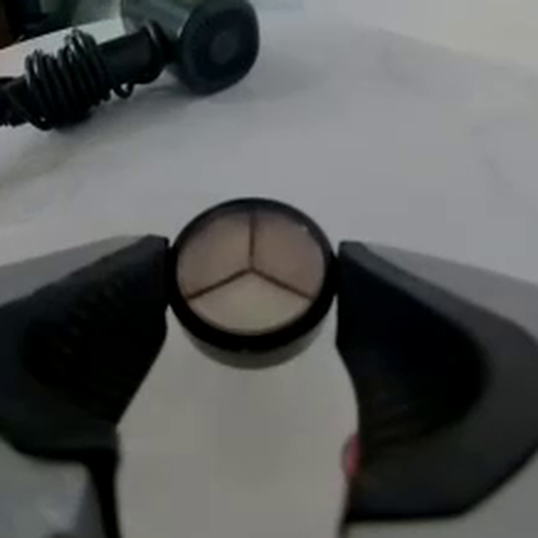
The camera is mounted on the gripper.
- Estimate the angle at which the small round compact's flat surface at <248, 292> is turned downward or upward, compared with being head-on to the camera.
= Upward by 18°
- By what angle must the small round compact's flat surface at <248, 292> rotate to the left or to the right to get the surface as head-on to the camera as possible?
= Turn it to the right by 3°
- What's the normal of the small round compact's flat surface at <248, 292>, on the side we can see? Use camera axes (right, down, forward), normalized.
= x=-0.01, y=-0.35, z=-0.94
